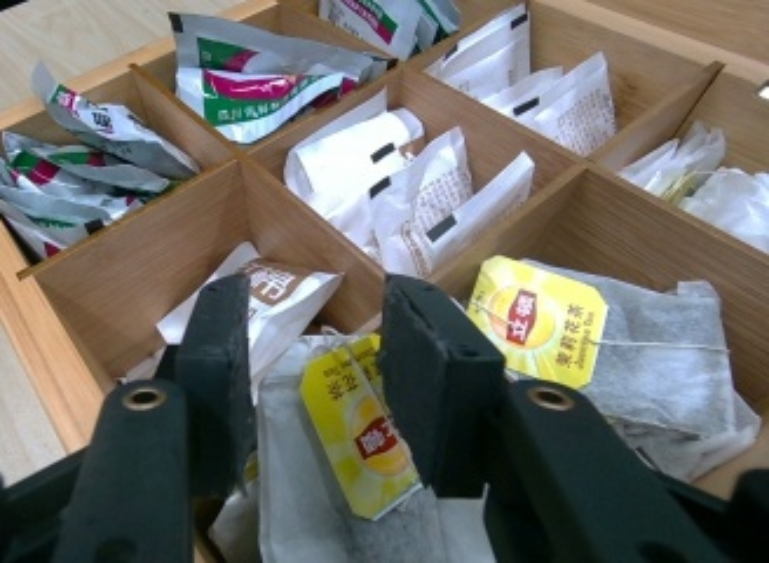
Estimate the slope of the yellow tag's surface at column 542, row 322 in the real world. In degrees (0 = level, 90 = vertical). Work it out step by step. Normal (right, down, forward): [0.16, -0.31, -0.94]
Up: [0.09, -0.58, -0.81]
Result: 18°
